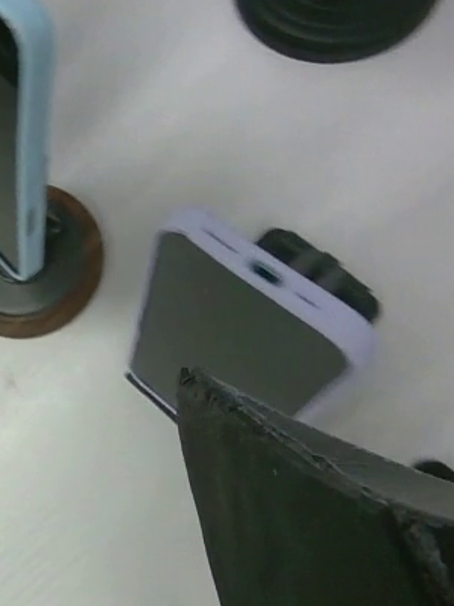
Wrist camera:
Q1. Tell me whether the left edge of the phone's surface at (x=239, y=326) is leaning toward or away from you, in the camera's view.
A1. away

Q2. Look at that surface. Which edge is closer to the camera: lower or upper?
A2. upper

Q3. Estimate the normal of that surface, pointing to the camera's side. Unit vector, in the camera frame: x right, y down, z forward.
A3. x=-0.57, y=0.68, z=-0.46

